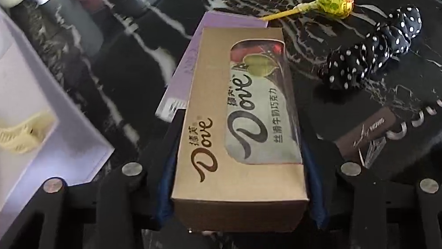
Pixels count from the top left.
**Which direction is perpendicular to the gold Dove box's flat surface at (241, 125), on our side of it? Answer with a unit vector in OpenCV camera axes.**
x=-0.03, y=-0.56, z=-0.83

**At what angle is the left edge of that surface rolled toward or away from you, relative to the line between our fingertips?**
0 degrees

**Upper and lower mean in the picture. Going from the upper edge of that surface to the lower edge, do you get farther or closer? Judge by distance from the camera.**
closer

